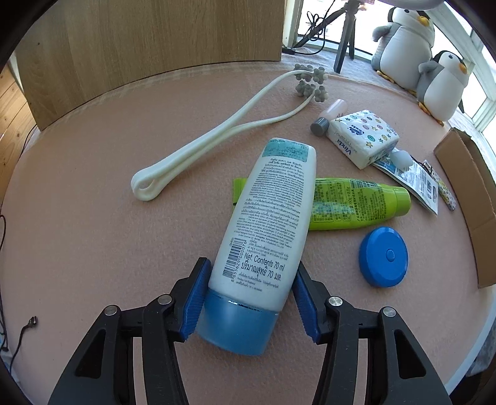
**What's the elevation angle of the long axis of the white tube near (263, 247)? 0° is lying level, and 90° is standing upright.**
6°

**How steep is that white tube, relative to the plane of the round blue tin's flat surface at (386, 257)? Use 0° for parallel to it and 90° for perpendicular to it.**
5°

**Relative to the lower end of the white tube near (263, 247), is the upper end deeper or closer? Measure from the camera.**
deeper

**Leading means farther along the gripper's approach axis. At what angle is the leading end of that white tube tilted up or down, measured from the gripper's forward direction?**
57° up

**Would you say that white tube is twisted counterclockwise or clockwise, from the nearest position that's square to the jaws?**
clockwise

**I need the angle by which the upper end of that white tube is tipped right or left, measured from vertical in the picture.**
17° right

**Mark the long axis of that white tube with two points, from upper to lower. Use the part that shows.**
(292, 140) and (228, 351)

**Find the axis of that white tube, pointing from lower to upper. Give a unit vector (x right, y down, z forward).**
x=0.30, y=-0.89, z=0.34

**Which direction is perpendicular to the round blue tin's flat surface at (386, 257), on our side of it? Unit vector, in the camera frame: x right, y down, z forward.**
x=0.01, y=-0.44, z=-0.90

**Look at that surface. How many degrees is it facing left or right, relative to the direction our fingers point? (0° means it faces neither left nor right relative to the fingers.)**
0°

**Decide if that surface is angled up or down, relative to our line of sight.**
up

